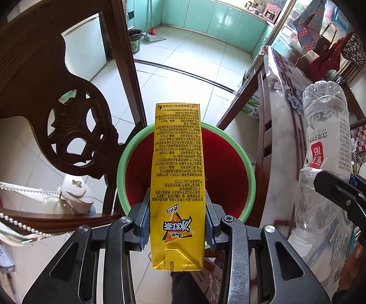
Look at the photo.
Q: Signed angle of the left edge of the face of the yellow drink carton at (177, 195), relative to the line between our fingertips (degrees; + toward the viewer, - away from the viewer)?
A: -2
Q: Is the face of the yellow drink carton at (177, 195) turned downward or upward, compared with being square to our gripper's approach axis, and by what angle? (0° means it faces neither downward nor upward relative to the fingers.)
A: 31 degrees up
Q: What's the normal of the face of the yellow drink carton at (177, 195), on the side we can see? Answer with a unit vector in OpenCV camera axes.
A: [0.02, -0.28, -0.96]
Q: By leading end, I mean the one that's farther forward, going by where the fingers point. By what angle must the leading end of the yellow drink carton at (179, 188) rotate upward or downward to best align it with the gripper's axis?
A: Turn it 59 degrees down
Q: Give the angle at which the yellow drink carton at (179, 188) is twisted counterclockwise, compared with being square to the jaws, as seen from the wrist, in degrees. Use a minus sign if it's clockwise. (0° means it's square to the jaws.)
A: -1
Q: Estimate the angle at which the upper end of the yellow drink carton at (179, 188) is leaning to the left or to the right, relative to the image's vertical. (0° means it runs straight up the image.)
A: 1 degree right
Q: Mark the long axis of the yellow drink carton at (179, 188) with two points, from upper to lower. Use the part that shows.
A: (179, 102) and (177, 272)
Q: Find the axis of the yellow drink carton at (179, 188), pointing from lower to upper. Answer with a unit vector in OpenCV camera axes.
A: [0.00, -0.96, 0.28]
